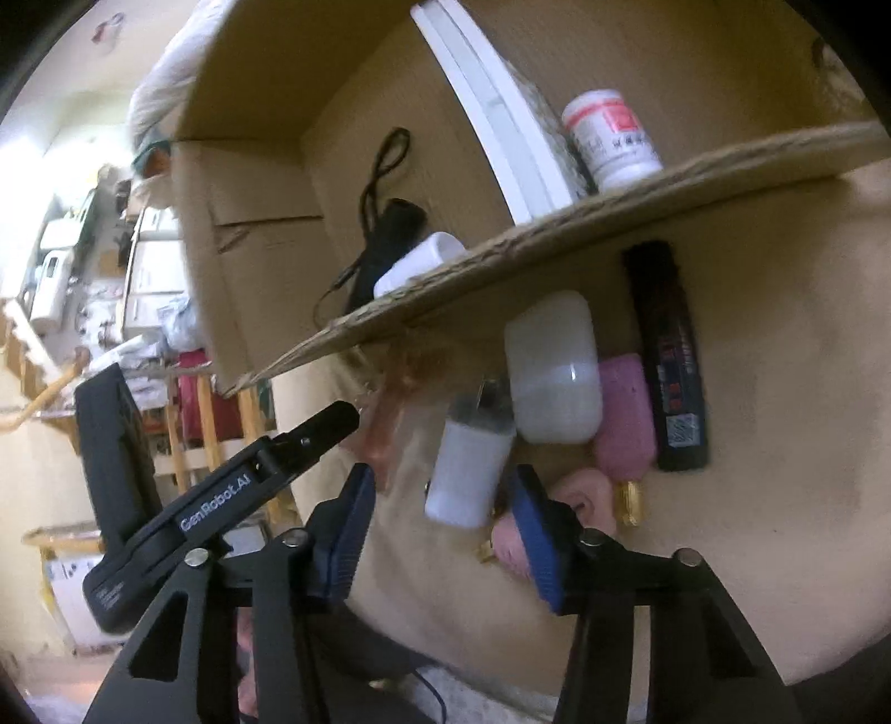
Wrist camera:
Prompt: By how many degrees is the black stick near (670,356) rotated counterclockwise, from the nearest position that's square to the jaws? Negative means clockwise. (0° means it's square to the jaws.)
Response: 7

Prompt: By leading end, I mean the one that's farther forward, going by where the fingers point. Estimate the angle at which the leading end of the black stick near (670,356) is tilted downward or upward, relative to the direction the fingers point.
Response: 70 degrees up

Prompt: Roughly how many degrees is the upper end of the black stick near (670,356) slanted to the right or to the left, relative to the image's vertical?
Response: 10 degrees left

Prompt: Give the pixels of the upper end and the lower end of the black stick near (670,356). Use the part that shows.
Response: (642,243) and (682,471)

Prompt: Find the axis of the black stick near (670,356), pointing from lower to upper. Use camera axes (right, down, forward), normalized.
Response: x=-0.12, y=-0.98, z=0.16

